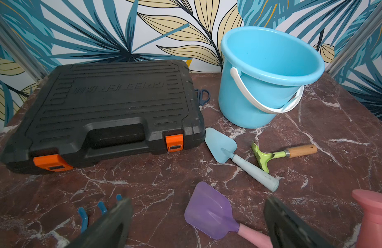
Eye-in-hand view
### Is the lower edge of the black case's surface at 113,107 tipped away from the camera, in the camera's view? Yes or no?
no

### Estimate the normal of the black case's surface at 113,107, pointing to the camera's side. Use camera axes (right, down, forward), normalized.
x=0.04, y=-0.61, z=-0.79

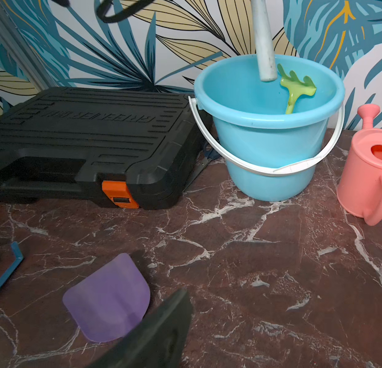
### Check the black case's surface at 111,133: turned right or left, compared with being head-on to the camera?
left

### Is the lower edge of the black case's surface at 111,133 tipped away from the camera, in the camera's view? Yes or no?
no

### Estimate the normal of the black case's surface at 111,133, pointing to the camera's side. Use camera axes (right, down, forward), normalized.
x=-0.26, y=-0.69, z=-0.68

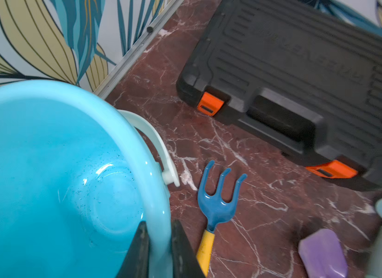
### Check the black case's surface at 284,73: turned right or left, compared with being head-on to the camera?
right

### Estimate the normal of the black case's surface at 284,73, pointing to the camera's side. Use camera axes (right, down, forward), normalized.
x=0.22, y=-0.26, z=-0.94

